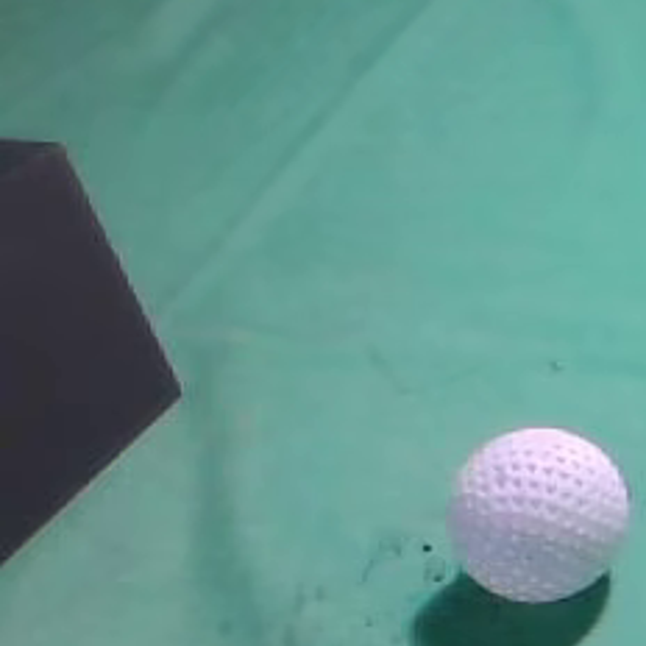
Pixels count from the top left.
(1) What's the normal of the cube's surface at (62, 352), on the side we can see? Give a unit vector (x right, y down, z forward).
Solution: (0.80, 0.11, -0.59)
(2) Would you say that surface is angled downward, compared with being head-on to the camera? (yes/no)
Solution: yes
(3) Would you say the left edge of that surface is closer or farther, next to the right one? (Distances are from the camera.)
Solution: closer
